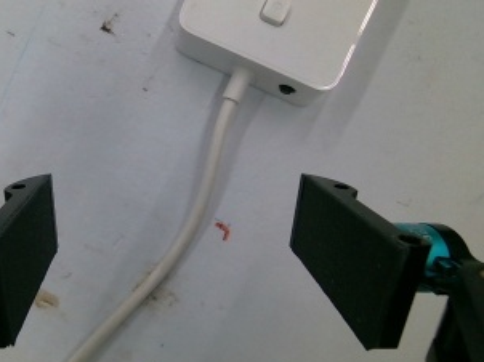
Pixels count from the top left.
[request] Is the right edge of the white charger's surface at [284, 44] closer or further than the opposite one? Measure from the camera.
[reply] further
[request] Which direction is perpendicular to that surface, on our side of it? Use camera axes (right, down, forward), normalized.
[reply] [0.22, -0.04, -0.97]
